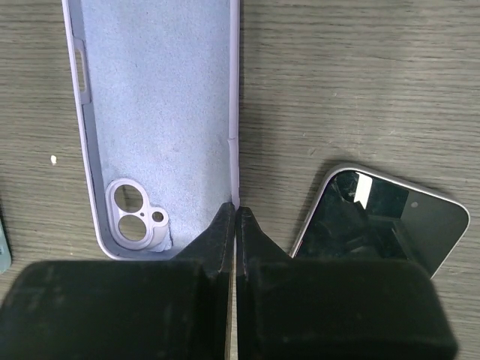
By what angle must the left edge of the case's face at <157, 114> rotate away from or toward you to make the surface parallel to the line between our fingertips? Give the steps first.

Normal (right, down, forward): (-0.14, 0.28, -0.95)
Line between the fingertips: (1.00, 0.01, 0.00)
Result: turn it toward me by 8 deg

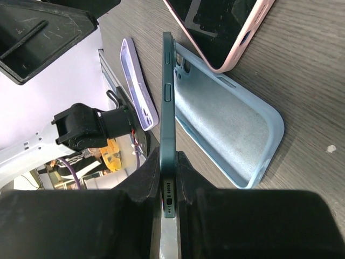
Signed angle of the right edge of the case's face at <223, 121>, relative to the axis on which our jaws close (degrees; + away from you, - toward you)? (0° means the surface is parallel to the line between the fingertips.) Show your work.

Normal (right, down, forward): (-0.88, 0.27, -0.38)
Line between the fingertips: (1.00, 0.01, 0.00)
Result: -62

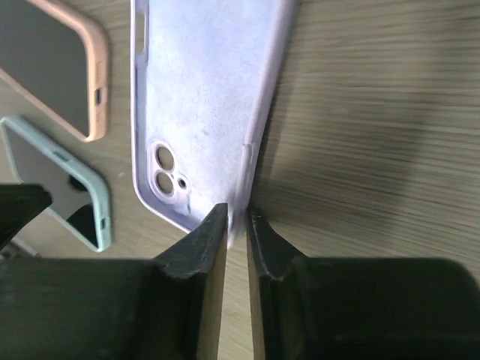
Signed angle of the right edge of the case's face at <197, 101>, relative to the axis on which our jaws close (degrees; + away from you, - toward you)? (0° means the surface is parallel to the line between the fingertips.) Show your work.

Normal (right, down, forward): (-0.56, 0.31, -0.77)
Line between the fingertips: (1.00, 0.01, 0.00)
Result: -34

